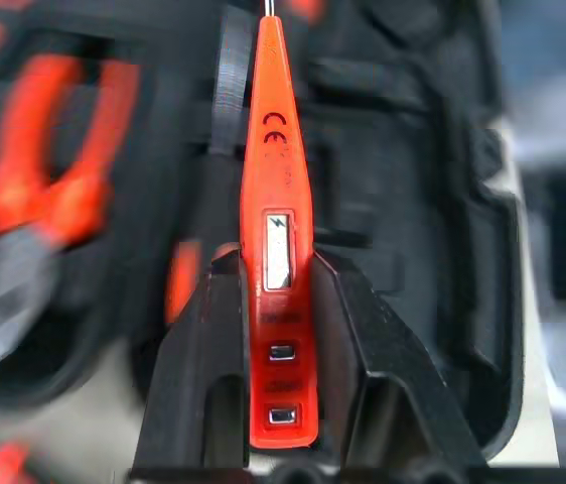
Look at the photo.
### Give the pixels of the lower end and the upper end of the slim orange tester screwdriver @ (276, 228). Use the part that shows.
(283, 448) and (268, 0)

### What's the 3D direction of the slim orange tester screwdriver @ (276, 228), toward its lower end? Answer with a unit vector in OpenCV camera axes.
(0.03, 0.99, -0.15)

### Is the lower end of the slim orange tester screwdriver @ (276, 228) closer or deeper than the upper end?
Closer

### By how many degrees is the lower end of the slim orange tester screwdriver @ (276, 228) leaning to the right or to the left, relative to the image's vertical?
2 degrees to the right

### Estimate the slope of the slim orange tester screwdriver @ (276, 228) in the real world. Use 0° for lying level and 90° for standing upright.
13 degrees

